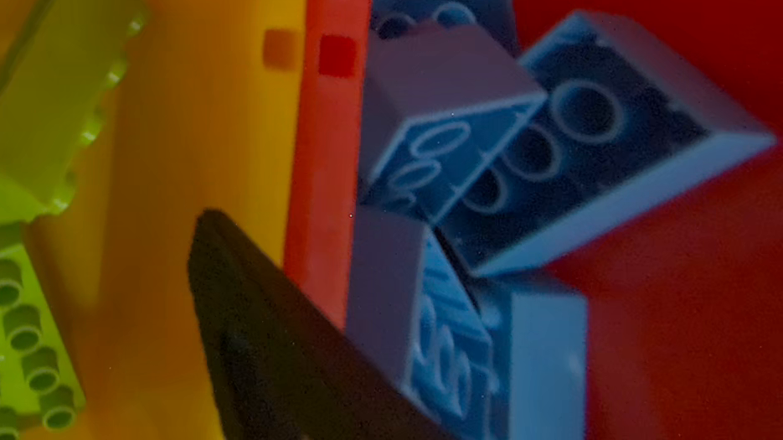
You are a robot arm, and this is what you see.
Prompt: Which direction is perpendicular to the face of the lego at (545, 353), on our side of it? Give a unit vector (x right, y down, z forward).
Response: [0.54, 0.38, -0.75]

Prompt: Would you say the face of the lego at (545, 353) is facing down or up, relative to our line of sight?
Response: down

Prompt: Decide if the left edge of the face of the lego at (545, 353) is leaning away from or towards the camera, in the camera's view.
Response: towards

